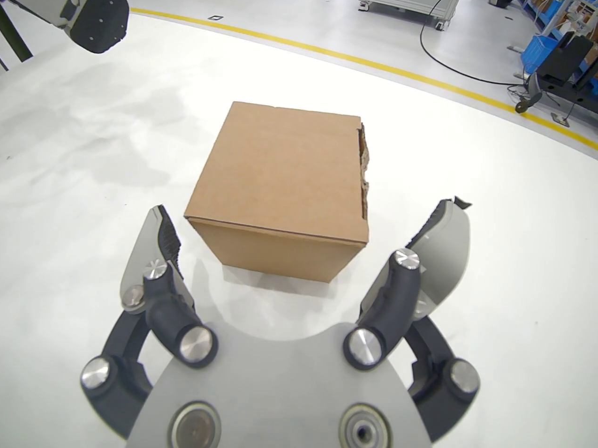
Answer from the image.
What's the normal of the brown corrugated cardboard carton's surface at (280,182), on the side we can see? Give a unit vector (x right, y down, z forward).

(0.02, -0.40, -0.92)

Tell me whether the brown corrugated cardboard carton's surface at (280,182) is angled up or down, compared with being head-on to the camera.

up

